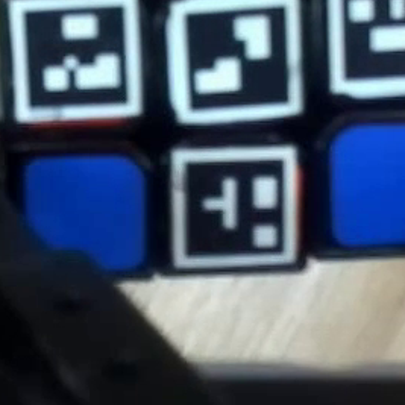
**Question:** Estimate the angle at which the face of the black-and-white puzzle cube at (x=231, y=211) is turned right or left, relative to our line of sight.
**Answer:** 14 degrees right

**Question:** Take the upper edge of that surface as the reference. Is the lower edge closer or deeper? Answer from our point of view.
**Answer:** Deeper

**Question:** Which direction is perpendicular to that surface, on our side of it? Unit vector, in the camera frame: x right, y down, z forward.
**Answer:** [0.20, 0.39, -0.90]

